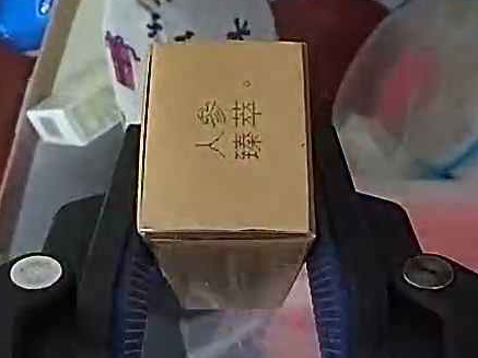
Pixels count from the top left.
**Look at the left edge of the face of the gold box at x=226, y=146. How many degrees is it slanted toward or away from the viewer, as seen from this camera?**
Away by 3°.

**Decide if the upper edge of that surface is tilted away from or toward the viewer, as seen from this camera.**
Away.

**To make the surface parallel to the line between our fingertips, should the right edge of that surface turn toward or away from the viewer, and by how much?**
Turn it away from the viewer by 3°.

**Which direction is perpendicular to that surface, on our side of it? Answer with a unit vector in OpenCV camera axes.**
x=-0.04, y=-0.26, z=-0.97

